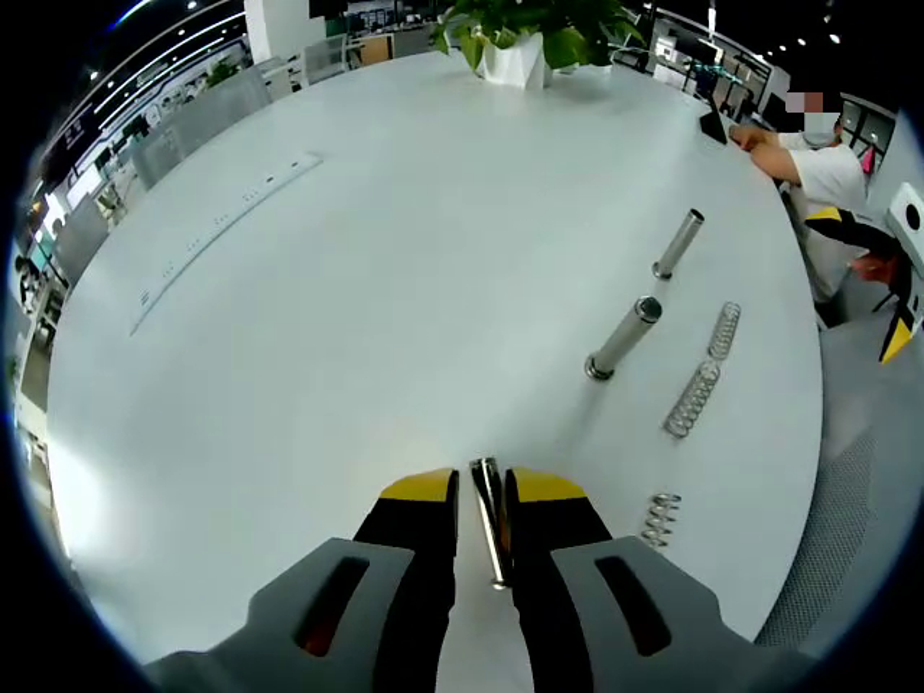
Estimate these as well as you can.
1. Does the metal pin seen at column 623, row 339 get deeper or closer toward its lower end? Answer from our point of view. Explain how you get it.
Ends: lower column 590, row 377; upper column 655, row 299
Axis, upper to lower (right, down, forward): [0.03, 0.46, 0.89]
Result: deeper
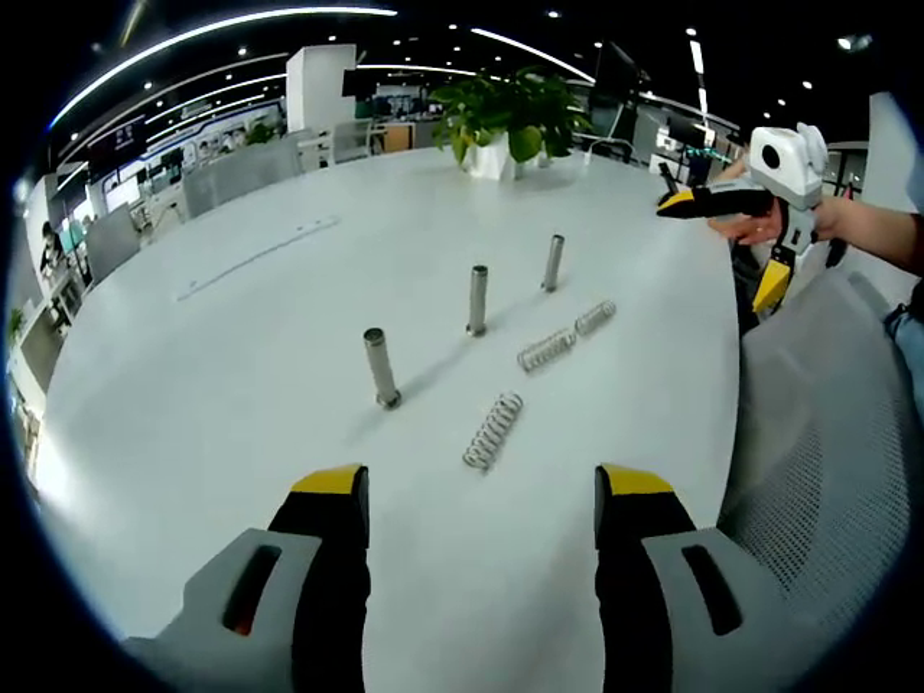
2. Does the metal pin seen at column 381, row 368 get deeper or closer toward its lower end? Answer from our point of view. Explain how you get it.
Ends: lower column 391, row 408; upper column 371, row 328
Axis, upper to lower (right, down, forward): [-0.02, 0.73, 0.69]
Result: deeper
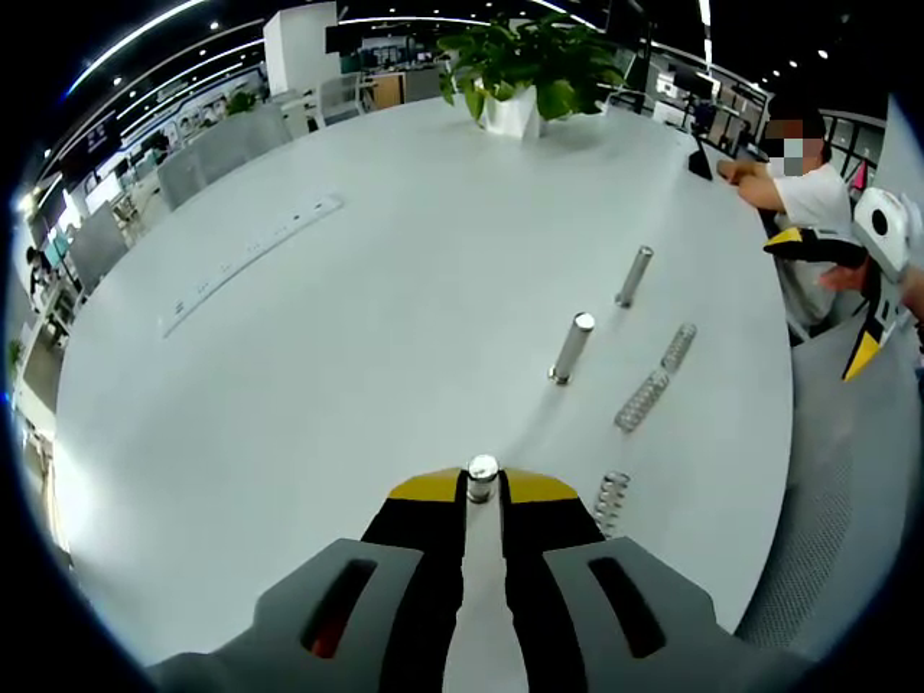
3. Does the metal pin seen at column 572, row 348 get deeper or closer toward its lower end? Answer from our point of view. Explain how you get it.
Ends: lower column 555, row 382; upper column 587, row 313
Axis, upper to lower (right, down, forward): [0.01, 0.59, 0.81]
Result: deeper
